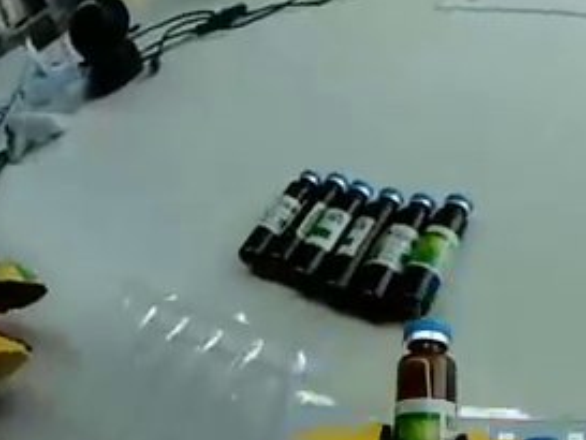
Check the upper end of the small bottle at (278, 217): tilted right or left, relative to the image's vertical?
right
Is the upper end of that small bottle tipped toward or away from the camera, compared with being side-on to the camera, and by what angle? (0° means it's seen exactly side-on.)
away by 25 degrees
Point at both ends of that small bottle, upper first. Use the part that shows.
(314, 173) and (243, 262)
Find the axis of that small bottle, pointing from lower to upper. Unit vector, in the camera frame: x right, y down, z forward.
[0.57, -0.70, 0.43]
